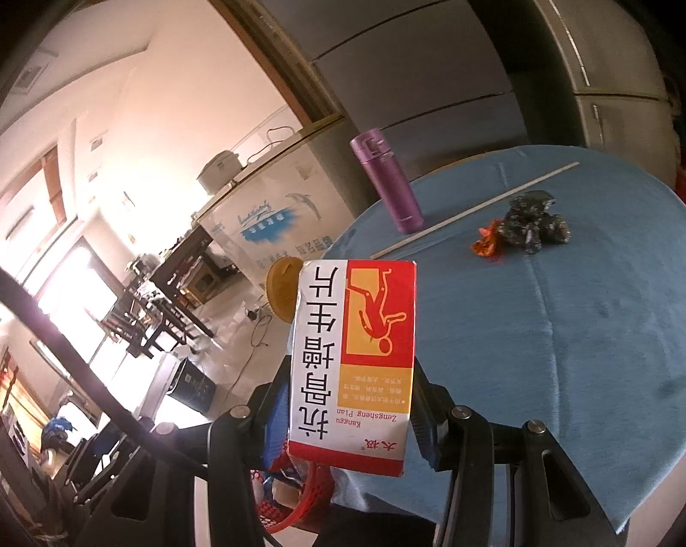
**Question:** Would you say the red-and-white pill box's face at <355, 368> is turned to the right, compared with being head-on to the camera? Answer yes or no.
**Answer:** no

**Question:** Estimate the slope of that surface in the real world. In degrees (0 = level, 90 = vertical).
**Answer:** 39 degrees

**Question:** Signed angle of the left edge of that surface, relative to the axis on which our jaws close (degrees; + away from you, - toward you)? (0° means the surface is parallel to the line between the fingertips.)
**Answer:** 15

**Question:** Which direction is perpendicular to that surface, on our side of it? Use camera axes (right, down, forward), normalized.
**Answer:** (-0.26, -0.26, -0.93)

